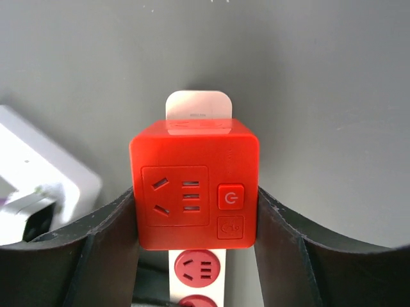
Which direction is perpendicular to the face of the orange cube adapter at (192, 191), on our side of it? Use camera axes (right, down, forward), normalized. [0.02, 0.22, -0.98]
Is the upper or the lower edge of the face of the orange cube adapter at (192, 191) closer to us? The upper edge
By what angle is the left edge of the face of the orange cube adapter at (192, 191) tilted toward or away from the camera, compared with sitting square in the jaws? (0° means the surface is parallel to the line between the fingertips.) 0°
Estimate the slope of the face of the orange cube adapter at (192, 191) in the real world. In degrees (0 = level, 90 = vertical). 20°
